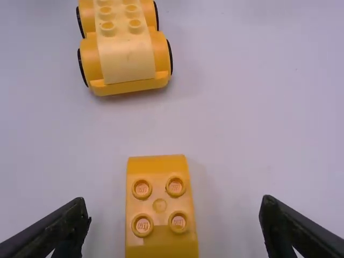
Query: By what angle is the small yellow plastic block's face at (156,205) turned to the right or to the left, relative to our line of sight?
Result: 4° to the left
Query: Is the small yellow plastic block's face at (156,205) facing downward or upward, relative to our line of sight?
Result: upward
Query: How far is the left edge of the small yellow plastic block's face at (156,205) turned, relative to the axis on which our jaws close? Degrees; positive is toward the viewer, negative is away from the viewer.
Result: 1
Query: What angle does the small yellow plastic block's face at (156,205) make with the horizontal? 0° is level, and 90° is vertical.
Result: 4°
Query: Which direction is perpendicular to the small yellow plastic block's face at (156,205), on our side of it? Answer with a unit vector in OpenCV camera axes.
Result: x=0.00, y=-0.54, z=-0.84
